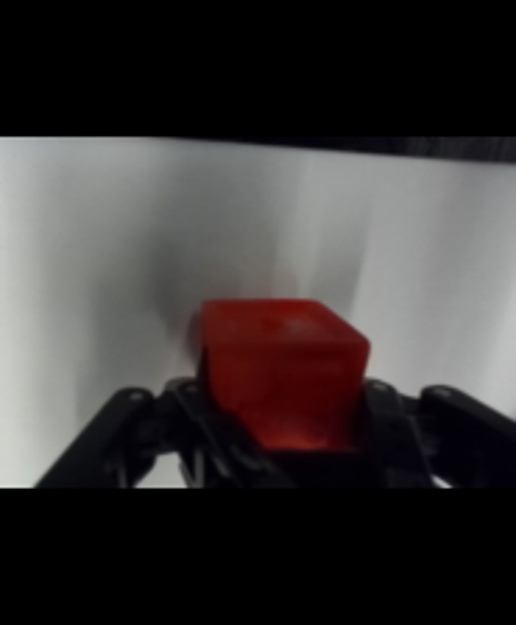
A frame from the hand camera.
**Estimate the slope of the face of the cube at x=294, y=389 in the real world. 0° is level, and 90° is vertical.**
6 degrees

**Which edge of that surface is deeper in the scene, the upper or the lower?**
the lower edge

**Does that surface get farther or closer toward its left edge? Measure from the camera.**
closer

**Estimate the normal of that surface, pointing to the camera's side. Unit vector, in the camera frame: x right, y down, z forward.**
x=0.20, y=0.14, z=-0.97

